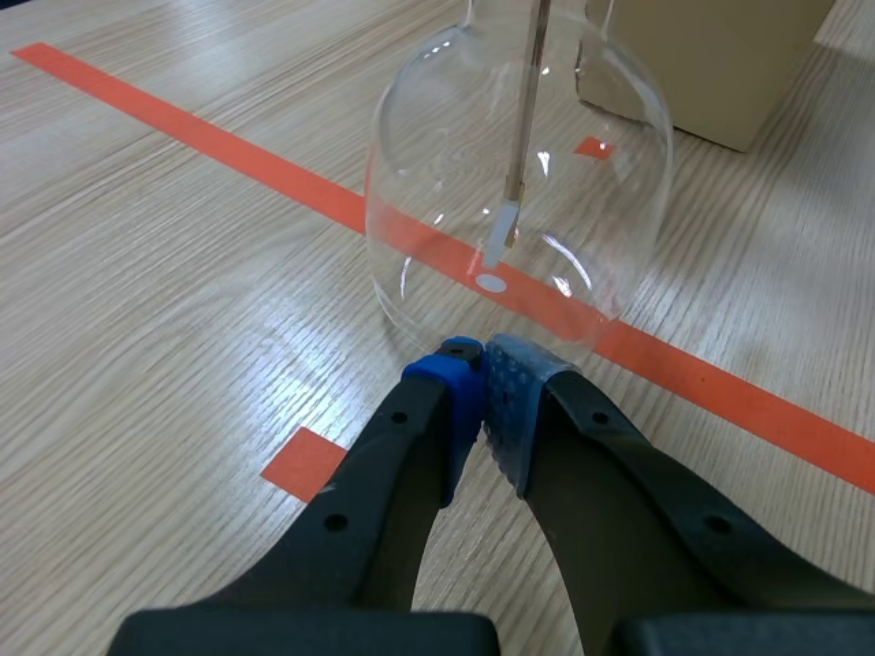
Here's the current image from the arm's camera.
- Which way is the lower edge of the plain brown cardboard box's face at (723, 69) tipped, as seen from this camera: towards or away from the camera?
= Away.
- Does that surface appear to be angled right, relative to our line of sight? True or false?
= False.
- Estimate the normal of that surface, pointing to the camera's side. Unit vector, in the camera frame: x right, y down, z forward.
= x=-0.55, y=0.63, z=-0.54
